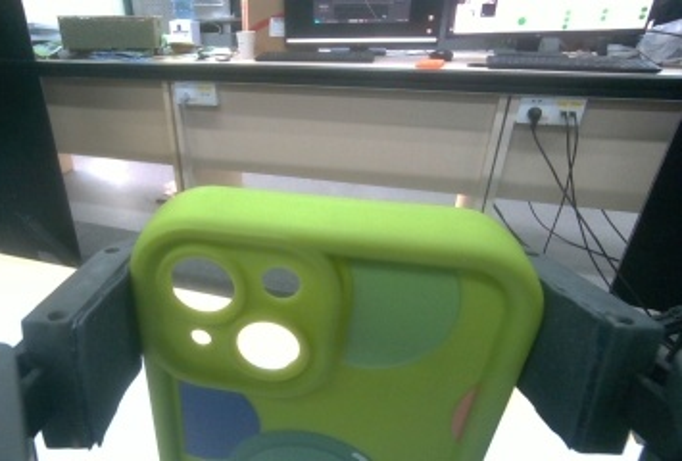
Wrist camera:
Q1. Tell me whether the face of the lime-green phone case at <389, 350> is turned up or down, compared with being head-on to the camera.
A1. Down.

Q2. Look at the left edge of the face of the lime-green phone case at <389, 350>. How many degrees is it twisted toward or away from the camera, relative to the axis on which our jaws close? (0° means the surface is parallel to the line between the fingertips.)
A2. Away by 7 degrees.

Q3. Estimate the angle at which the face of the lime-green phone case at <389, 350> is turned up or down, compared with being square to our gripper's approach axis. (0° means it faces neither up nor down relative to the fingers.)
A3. Down by 2 degrees.

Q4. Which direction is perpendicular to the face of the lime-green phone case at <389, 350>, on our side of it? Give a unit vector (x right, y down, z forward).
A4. (0.04, 0.34, -0.94)

